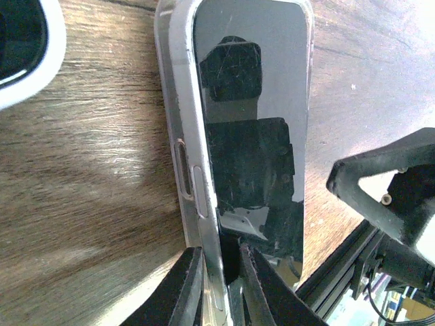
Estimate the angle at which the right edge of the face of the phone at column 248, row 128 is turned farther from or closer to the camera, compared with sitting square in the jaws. Farther by 39 degrees.
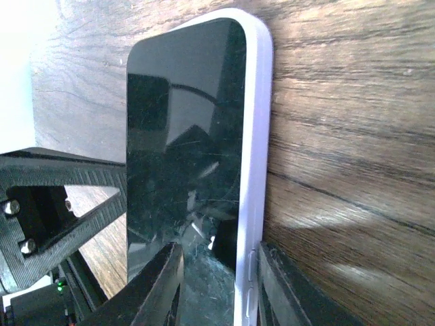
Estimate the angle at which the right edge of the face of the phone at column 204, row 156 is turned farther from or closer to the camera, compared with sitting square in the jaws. Closer by 42 degrees.
